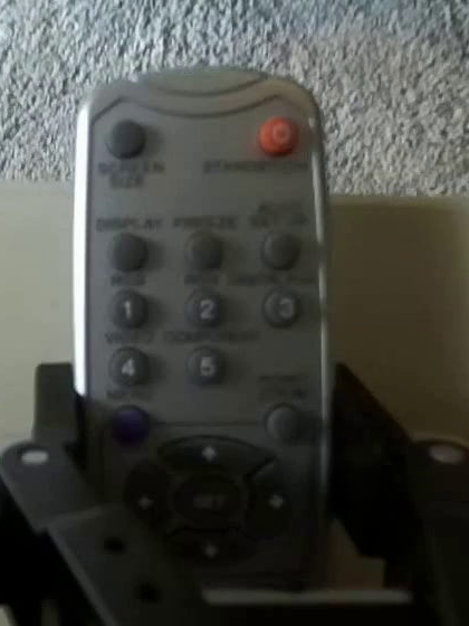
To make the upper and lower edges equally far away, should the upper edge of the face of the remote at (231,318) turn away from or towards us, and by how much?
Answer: turn it 2 deg towards us
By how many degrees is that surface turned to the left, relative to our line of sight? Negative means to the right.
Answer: -9
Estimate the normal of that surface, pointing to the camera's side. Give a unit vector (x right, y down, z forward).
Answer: [0.16, -0.03, -0.99]
